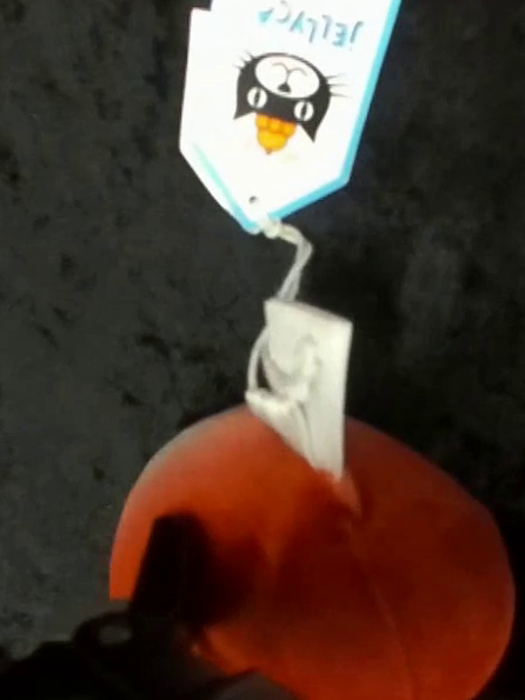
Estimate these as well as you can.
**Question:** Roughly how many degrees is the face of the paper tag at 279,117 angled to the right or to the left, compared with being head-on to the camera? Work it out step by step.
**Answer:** Normal (right, down, forward): (-0.05, 0.40, -0.92)
Result: left by 2°

